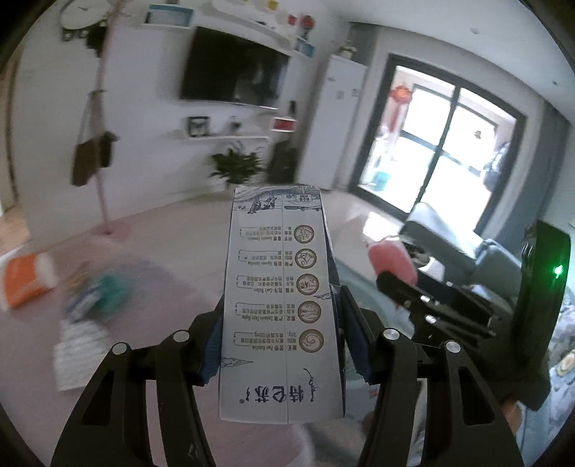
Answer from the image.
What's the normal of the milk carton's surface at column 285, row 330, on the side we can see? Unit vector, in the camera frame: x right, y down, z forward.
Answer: x=0.03, y=-0.54, z=-0.84
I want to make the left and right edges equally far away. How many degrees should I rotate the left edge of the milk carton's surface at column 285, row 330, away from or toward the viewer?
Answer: Turn it 1° away from the viewer.
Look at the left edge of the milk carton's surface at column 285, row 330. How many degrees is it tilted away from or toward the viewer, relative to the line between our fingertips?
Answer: 1° toward.
